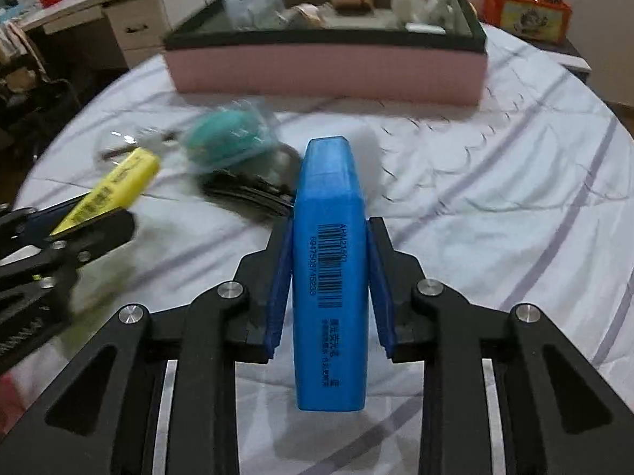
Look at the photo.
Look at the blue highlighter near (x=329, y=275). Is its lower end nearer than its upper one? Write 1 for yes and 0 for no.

1

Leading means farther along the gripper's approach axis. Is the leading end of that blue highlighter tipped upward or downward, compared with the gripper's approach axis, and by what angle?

45 degrees up

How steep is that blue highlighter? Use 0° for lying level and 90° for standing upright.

18 degrees

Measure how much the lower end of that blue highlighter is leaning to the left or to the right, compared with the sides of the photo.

1 degree right

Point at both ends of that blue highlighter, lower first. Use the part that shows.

(x=332, y=412) and (x=325, y=136)

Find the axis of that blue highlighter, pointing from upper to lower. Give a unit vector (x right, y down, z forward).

(0.01, 0.97, -0.25)

